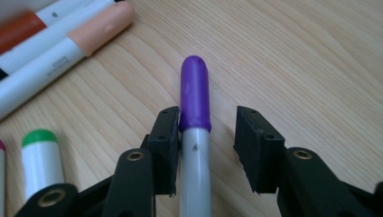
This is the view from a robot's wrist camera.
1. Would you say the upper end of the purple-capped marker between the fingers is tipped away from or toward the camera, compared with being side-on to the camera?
away
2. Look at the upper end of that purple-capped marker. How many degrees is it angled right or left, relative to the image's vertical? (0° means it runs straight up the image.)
0°
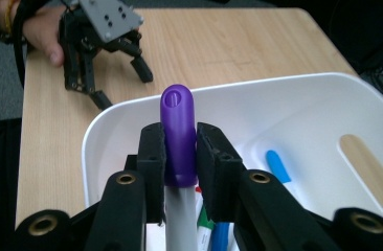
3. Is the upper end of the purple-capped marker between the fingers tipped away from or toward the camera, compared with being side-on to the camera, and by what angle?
10° away
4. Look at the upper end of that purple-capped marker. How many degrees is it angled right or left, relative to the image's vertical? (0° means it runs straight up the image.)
3° left
